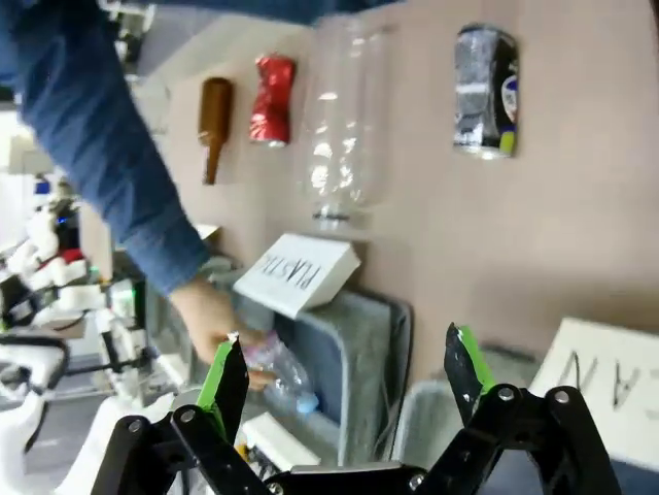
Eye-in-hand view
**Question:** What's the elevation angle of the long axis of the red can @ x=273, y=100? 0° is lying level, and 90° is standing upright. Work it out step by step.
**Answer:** Ends: upper x=278, y=55; lower x=268, y=145
Axis, lower to upper (right, down, forward): (0.07, -0.99, -0.09)
Up: (-0.71, 0.05, -0.70)
Result: 2 degrees

